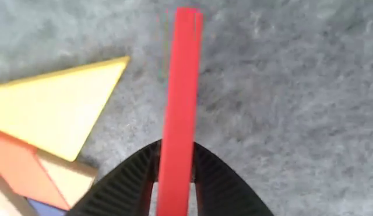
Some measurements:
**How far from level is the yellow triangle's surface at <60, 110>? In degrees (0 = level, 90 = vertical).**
0 deg.

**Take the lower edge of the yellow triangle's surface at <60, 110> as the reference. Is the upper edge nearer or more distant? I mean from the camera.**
Nearer.

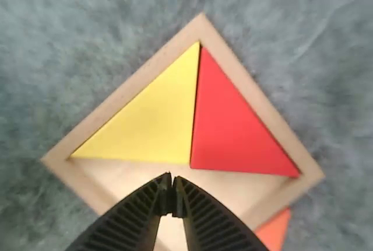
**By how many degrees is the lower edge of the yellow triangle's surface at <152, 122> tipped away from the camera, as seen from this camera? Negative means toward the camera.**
10

